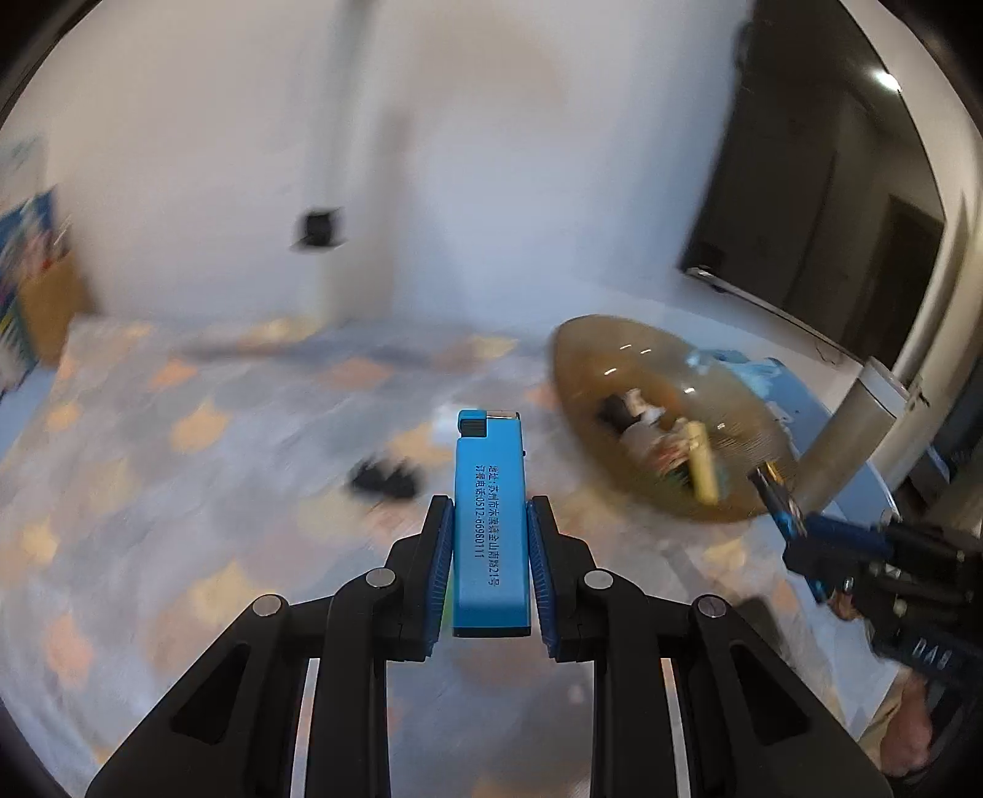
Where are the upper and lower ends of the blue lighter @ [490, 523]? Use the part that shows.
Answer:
[488, 408] and [491, 638]
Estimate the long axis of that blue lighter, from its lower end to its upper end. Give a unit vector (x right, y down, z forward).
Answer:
(-0.02, -0.81, 0.59)
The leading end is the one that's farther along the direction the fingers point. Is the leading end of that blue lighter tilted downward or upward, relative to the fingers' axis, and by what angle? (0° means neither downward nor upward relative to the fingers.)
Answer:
40° upward
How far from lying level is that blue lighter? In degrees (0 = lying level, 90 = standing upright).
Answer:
14°
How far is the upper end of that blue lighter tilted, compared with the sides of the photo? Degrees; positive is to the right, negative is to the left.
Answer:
-1
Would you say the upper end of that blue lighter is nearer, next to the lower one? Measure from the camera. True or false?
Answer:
false
